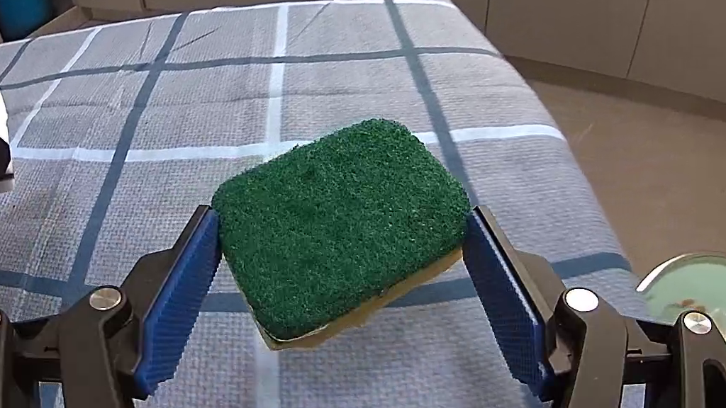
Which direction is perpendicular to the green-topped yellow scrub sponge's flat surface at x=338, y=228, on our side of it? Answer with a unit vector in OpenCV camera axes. [0.01, -0.55, -0.84]
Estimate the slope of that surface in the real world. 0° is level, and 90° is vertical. 7 deg
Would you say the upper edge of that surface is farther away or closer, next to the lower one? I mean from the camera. farther away
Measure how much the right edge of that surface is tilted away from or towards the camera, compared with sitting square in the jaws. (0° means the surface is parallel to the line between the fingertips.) towards by 2 deg
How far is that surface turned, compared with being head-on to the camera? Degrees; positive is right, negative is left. -2
